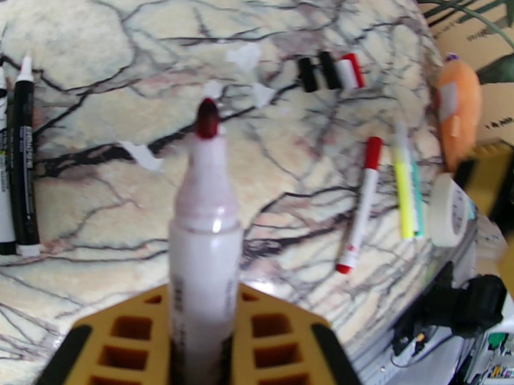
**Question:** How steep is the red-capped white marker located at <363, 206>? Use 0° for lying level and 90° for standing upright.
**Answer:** 0°

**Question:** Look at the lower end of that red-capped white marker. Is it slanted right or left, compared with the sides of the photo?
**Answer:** left

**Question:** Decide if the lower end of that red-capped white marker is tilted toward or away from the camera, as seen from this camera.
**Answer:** toward the camera

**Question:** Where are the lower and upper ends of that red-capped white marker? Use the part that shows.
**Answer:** <344, 274> and <376, 137>

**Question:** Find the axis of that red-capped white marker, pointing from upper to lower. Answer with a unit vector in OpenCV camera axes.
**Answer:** [-0.32, 0.92, -0.24]

